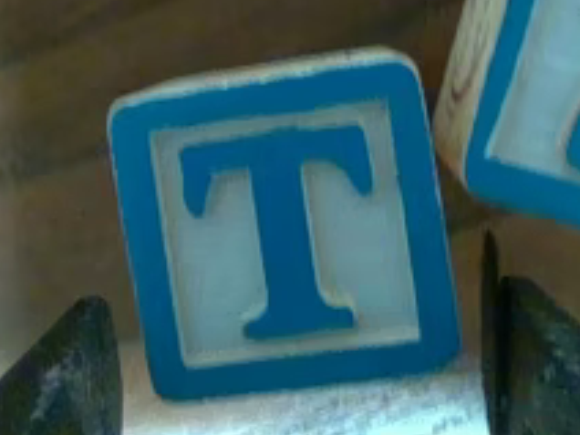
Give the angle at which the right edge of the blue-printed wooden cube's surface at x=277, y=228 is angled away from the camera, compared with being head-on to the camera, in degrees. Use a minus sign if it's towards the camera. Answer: -4
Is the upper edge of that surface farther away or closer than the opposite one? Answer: Closer
